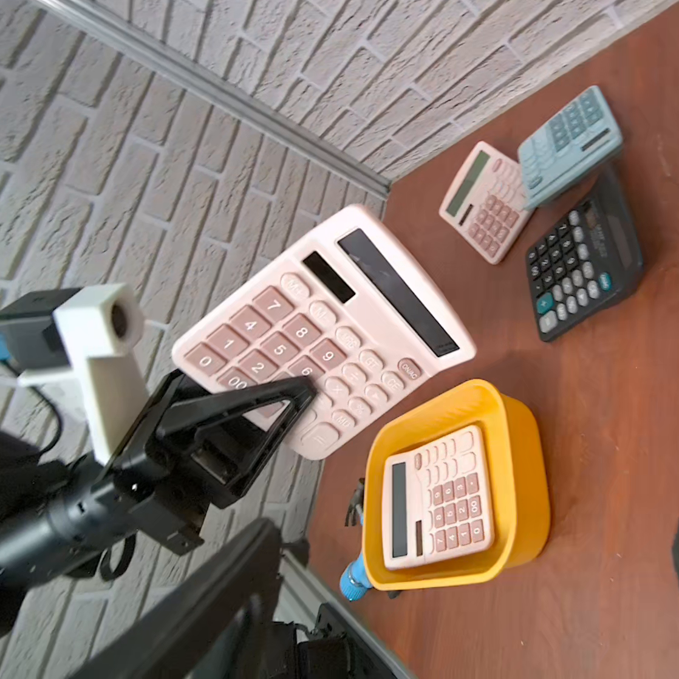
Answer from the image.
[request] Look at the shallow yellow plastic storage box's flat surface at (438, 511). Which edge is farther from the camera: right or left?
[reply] left
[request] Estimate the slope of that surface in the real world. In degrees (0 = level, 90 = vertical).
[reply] 15 deg
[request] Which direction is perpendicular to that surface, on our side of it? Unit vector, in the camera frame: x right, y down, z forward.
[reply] [-0.75, -0.32, -0.57]
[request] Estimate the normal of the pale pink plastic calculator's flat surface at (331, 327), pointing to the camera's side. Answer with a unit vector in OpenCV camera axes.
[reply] [-0.18, 0.48, -0.86]
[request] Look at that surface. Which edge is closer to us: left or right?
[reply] right
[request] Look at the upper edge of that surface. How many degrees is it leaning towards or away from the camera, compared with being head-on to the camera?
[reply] 28 deg towards
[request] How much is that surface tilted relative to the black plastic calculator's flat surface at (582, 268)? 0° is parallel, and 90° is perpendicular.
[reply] 74 deg
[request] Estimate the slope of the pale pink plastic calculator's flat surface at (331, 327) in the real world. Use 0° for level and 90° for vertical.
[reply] 70 deg
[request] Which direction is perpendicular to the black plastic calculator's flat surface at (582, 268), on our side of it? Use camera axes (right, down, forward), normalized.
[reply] [-0.95, -0.21, -0.25]
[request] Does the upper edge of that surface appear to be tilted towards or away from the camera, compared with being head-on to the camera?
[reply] away
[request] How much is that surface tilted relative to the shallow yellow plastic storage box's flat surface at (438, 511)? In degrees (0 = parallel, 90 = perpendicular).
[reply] 23 deg
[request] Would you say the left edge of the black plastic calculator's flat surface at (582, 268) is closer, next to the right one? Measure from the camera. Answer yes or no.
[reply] no
